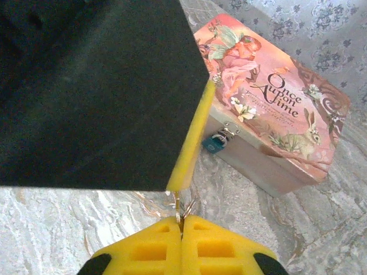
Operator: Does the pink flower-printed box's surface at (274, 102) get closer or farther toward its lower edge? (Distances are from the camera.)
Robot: Closer.
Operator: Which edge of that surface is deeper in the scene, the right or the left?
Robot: Right.
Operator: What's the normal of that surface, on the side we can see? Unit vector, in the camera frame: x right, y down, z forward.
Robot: [0.25, -0.46, -0.85]
